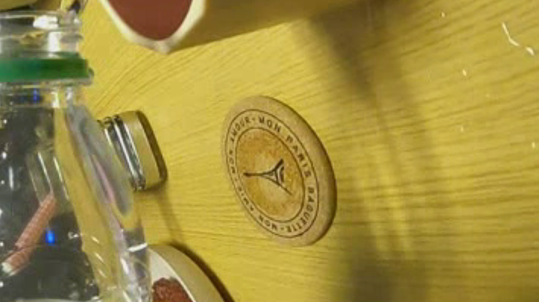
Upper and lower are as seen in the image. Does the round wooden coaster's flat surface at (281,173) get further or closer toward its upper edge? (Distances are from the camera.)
Closer.
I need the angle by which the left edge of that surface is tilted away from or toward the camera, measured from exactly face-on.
52 deg away.
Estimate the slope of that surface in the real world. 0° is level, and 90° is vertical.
1 deg.
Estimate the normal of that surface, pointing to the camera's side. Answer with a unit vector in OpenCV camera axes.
(-0.76, 0.28, -0.58)
